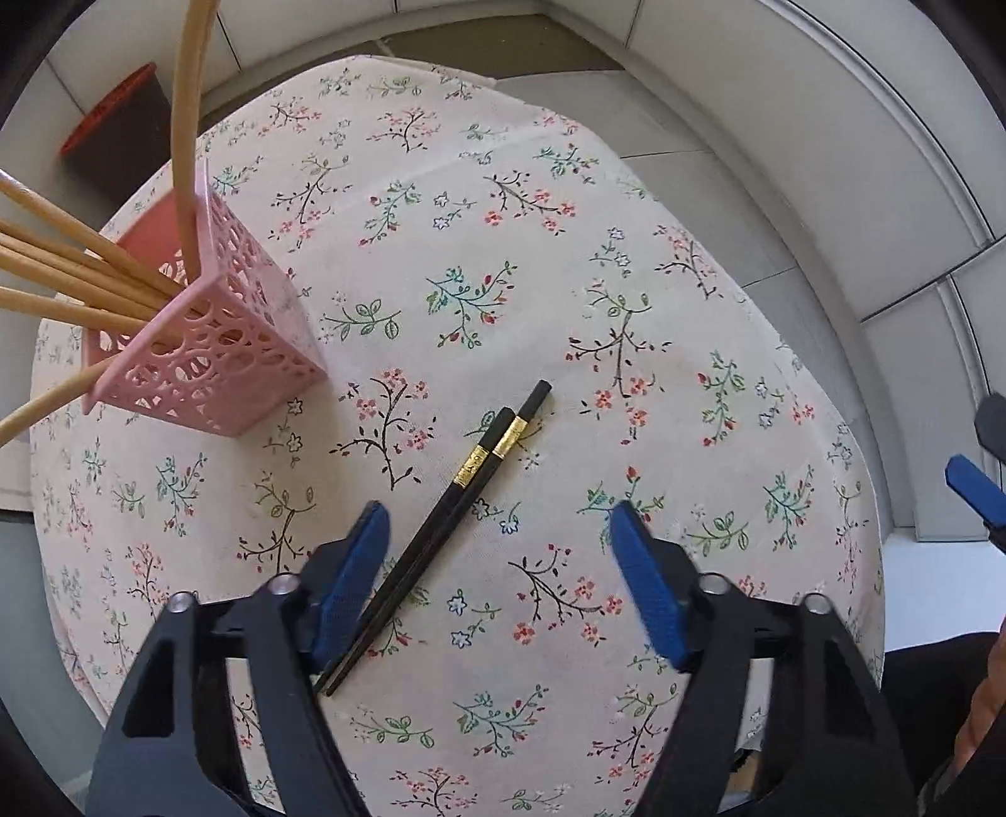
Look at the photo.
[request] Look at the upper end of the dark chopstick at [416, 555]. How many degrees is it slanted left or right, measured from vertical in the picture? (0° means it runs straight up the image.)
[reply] 32 degrees right.
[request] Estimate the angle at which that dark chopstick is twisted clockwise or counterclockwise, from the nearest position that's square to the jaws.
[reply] 34 degrees clockwise.
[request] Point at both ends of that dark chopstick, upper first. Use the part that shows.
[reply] [508, 407] and [325, 698]
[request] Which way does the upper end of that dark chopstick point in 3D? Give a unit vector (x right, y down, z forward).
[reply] (0.52, -0.83, 0.17)
